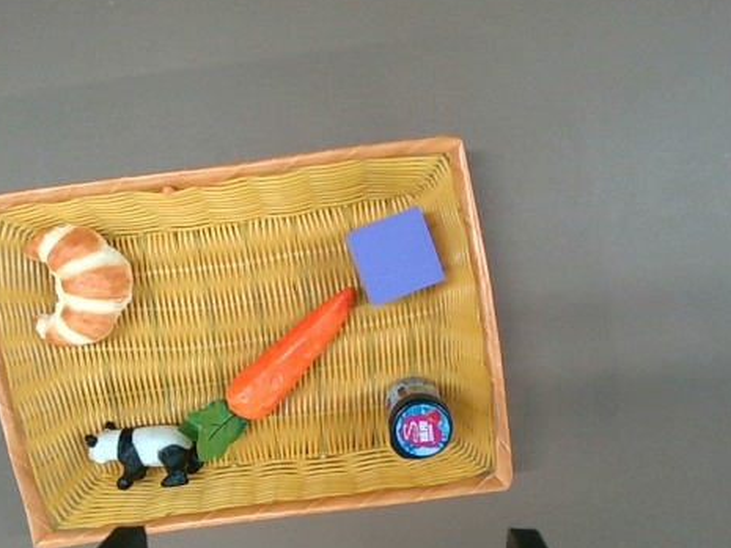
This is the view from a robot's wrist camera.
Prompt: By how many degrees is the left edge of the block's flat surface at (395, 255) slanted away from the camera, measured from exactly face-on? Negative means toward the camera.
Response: -3

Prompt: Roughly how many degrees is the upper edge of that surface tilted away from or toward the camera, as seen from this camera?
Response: away by 2 degrees

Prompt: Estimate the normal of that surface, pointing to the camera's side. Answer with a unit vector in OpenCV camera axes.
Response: (0.00, 0.00, -1.00)

